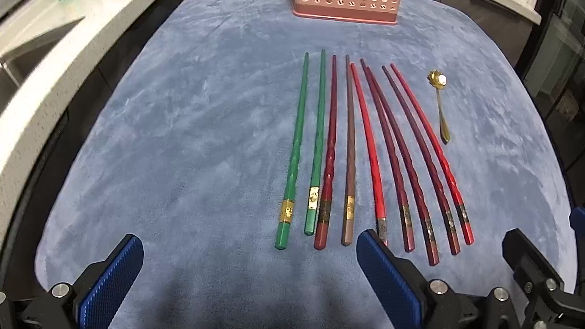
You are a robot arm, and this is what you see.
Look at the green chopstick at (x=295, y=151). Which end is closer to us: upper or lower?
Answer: lower
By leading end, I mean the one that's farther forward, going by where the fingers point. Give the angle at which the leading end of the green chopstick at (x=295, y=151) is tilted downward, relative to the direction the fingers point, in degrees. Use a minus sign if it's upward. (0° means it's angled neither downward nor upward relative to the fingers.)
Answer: -42
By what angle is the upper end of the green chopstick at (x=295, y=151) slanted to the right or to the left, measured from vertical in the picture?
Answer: 8 degrees right
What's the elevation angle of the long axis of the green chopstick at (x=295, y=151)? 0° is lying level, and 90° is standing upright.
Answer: 1 degree
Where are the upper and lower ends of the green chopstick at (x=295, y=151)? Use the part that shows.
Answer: (x=307, y=52) and (x=279, y=249)
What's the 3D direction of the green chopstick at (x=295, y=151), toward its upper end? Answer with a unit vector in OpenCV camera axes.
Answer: [0.13, -0.84, 0.53]
